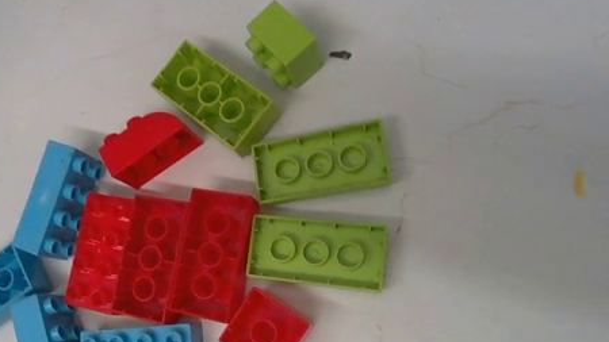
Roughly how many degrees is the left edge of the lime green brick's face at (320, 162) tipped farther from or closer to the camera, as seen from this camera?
7 degrees farther

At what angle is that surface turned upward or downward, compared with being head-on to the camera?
15 degrees up

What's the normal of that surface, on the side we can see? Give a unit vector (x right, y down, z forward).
(-0.14, -0.24, -0.96)

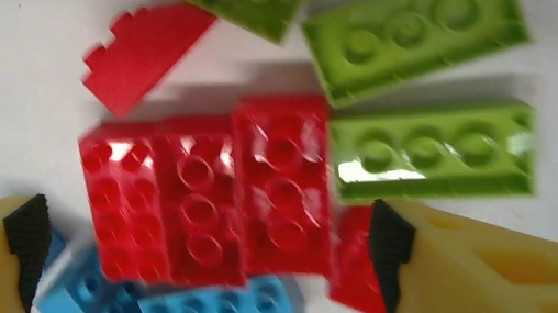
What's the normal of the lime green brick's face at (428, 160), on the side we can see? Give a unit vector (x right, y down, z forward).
(-0.05, 0.40, -0.92)

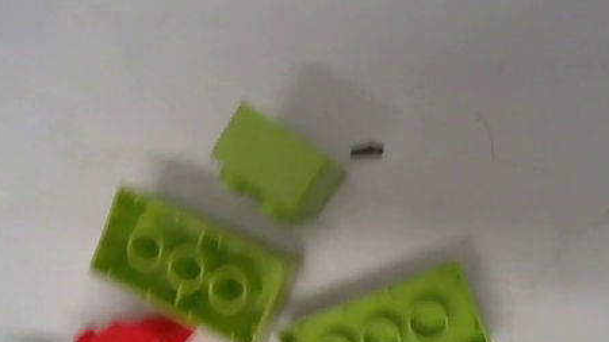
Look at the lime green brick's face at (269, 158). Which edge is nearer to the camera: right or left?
Right

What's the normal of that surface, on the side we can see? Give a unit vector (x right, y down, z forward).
(-0.23, -0.12, -0.96)

